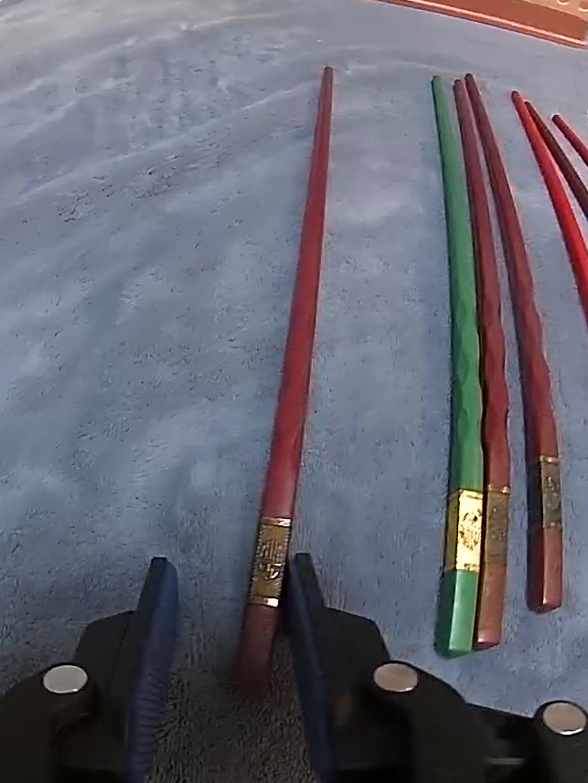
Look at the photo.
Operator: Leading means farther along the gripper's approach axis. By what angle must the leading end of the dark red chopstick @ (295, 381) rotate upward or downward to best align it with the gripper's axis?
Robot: Turn it 50° down.
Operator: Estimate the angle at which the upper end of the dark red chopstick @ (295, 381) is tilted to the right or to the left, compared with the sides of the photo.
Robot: 7° right.
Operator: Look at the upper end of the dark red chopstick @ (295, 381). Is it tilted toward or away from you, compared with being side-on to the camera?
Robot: Away.
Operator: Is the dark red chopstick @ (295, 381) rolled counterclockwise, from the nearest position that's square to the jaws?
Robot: No.
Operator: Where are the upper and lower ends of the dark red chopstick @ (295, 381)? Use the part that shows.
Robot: (328, 67) and (248, 695)
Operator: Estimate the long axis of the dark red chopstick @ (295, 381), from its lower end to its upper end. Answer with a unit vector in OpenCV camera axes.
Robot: x=0.11, y=-0.87, z=0.49
